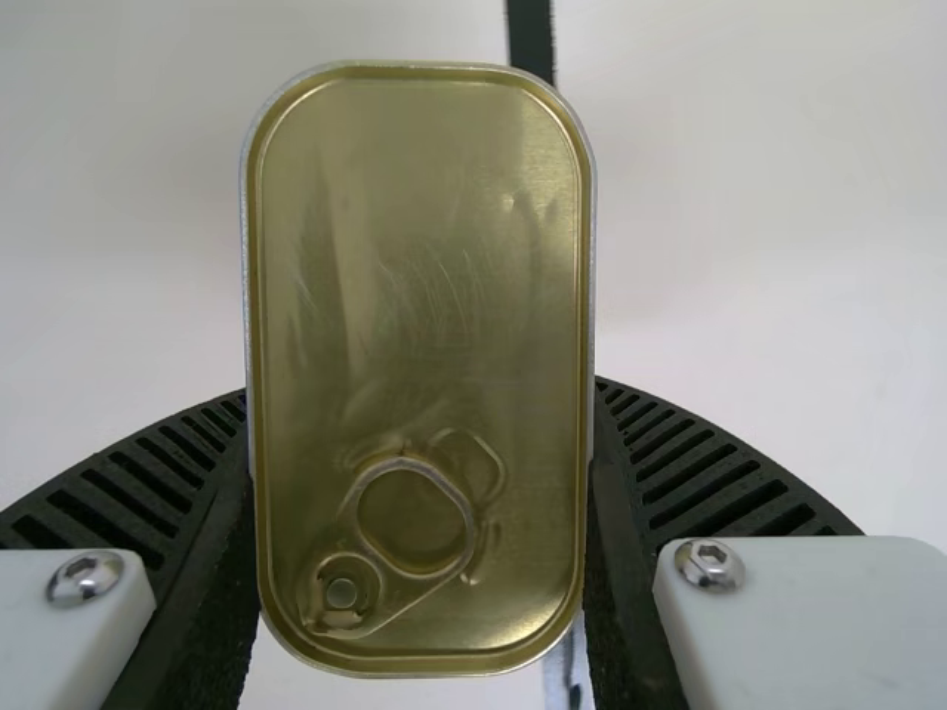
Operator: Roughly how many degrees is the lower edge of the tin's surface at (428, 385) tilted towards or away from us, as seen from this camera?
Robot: away by 6 degrees
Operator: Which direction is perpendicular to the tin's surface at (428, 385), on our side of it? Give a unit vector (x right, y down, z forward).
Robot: (0.06, 0.05, -1.00)
